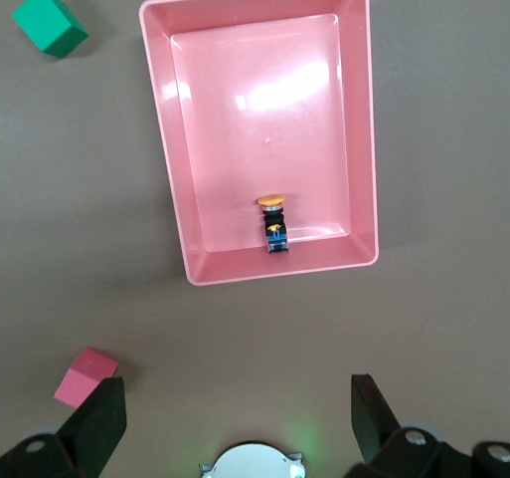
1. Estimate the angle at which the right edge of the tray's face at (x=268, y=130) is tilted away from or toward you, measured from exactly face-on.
2° away from me.
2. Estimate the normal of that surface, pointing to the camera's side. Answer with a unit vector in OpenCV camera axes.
(0.00, 0.30, -0.96)
